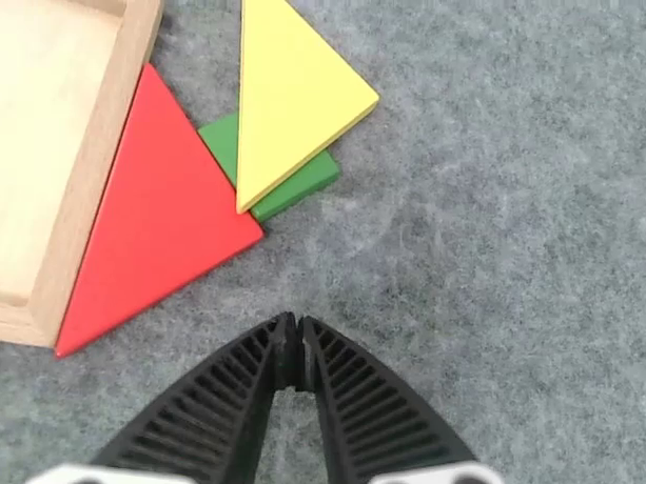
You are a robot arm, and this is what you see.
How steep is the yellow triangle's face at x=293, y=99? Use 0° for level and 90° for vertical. 2 degrees.
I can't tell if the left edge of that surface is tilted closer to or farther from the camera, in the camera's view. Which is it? Closer to the camera.
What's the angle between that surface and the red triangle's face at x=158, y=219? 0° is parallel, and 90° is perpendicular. 1 degree.
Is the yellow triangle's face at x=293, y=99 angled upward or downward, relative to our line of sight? Upward.
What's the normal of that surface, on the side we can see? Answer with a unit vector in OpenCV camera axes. (0.29, -0.28, -0.92)
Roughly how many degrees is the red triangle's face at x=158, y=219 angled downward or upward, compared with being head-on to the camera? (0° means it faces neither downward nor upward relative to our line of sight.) Upward by 18 degrees.
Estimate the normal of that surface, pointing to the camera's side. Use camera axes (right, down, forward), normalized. (0.27, -0.27, -0.93)
